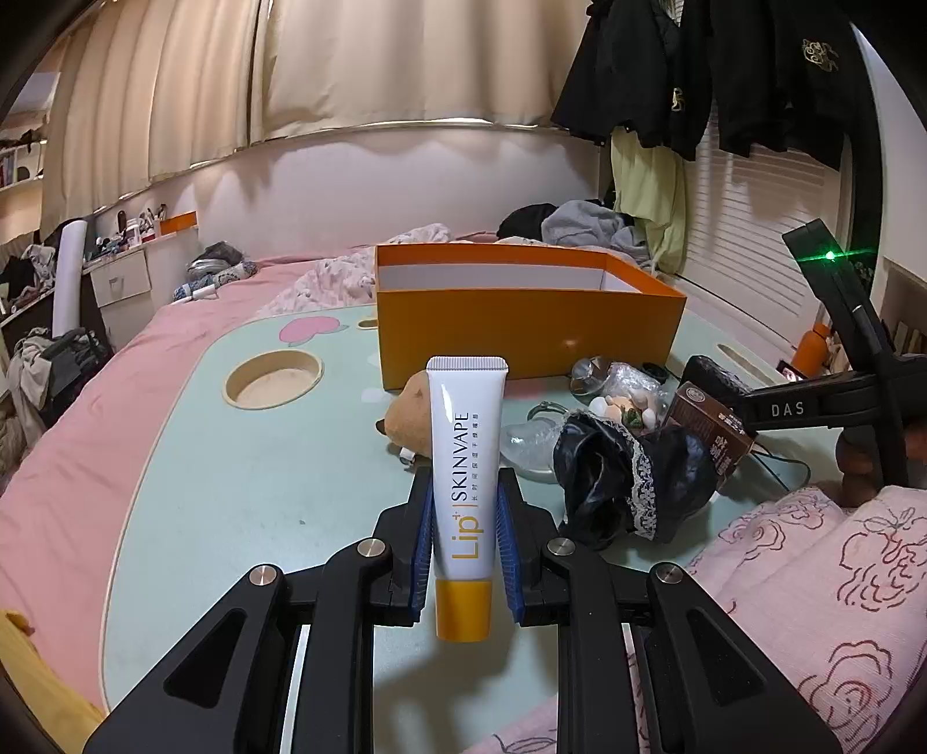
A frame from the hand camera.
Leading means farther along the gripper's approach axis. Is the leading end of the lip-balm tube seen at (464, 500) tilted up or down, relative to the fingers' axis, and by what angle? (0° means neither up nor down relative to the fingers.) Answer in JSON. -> {"direction": "up", "degrees": 55}
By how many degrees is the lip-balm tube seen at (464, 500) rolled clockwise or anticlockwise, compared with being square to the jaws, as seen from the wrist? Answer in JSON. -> {"direction": "none", "degrees": 0}
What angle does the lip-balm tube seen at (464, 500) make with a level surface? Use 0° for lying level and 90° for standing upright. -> 37°
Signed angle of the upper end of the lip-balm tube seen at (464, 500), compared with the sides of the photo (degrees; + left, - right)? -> 0
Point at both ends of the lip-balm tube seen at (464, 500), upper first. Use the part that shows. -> (463, 356) and (464, 641)
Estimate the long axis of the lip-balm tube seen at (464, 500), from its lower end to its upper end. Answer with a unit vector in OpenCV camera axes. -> [-0.01, -0.93, 0.36]
